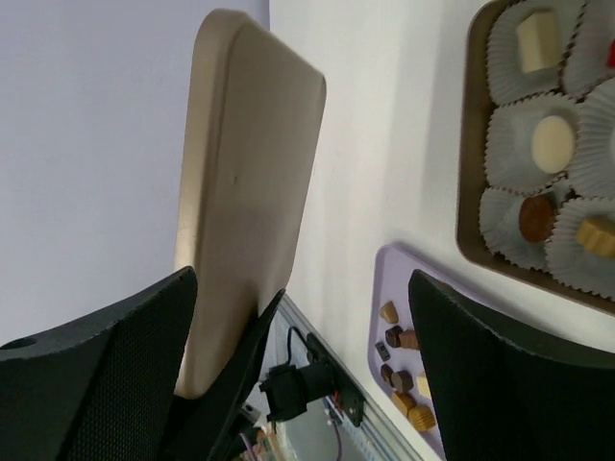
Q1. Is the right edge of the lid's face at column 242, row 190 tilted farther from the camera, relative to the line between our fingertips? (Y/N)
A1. Y

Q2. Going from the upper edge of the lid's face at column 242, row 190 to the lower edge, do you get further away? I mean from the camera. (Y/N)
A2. Y

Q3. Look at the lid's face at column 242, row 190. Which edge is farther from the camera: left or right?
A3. The right edge.

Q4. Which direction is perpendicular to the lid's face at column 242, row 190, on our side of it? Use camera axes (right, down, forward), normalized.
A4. [0.94, 0.24, -0.22]

